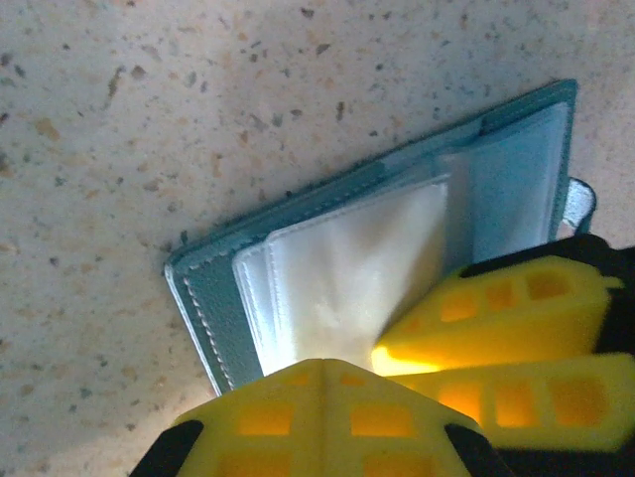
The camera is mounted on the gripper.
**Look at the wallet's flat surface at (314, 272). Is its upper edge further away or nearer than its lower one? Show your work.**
Normal (right, down, forward): [0.49, 0.30, -0.82]
Result: nearer

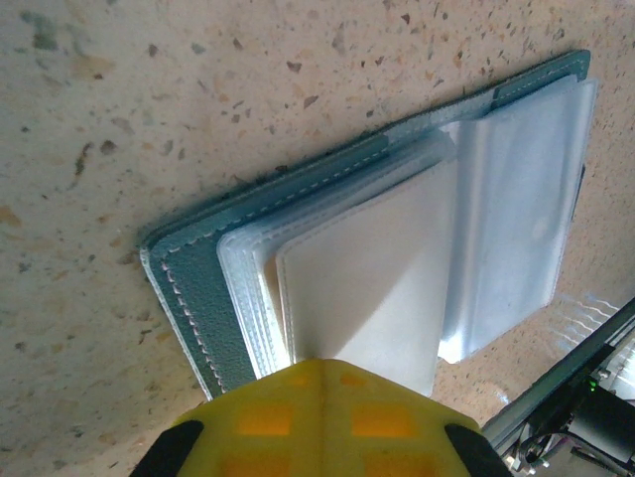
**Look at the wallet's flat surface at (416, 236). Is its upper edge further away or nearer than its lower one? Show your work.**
Normal (right, down, forward): [0.60, 0.36, -0.72]
Result: nearer

